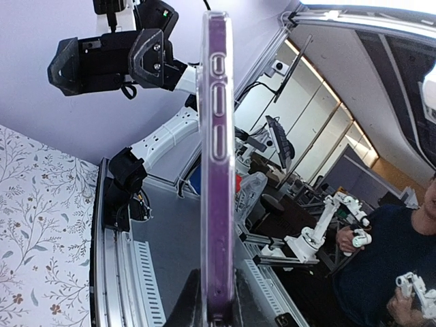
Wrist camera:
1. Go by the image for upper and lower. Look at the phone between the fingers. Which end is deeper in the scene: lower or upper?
The upper end
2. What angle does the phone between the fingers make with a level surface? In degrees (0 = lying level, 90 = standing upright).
48°
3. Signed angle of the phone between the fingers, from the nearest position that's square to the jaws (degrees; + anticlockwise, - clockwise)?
1
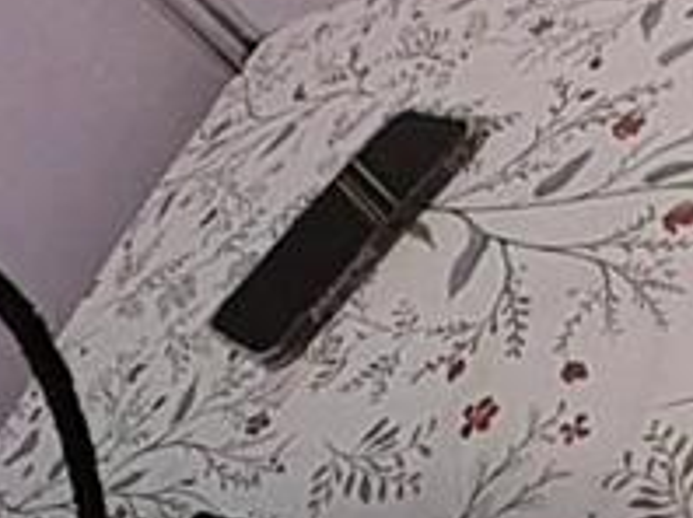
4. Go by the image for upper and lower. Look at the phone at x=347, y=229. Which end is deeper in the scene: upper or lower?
The upper end
